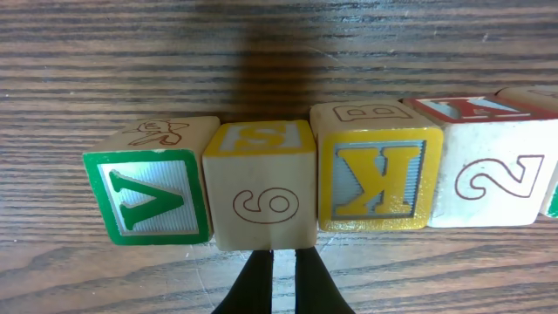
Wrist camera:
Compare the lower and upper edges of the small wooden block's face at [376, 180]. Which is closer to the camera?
The upper edge
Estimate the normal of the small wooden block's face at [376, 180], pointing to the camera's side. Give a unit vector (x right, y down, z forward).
x=-0.03, y=0.37, z=-0.93
